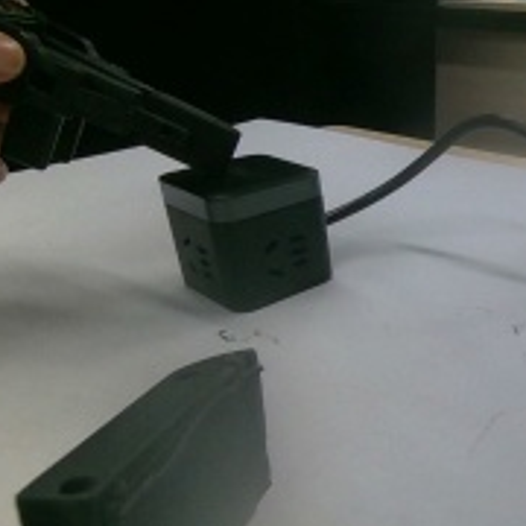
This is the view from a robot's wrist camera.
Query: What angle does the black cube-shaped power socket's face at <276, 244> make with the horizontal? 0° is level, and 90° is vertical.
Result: 89°
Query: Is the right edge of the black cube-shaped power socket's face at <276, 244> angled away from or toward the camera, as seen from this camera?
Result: away
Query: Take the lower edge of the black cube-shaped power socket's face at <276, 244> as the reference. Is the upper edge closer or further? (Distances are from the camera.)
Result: closer
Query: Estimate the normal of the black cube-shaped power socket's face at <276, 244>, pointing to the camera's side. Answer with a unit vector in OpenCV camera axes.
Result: (0.47, 0.26, -0.84)
